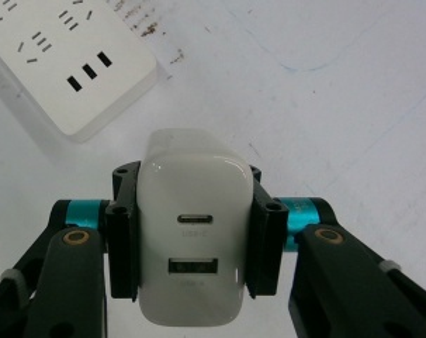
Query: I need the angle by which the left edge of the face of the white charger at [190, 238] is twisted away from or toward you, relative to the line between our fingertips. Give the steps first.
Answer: Normal (right, down, forward): x=0.18, y=0.24, z=-0.95
Line between the fingertips: x=0.98, y=0.01, z=0.20
Result: 1° away from me.
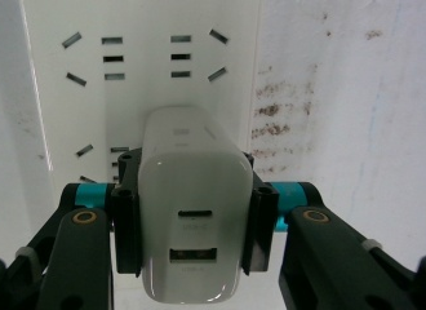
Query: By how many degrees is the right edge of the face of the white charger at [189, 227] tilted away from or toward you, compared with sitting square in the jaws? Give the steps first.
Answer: Normal (right, down, forward): x=0.21, y=0.36, z=-0.91
Line between the fingertips: x=0.98, y=0.01, z=0.21
Result: 1° away from me.
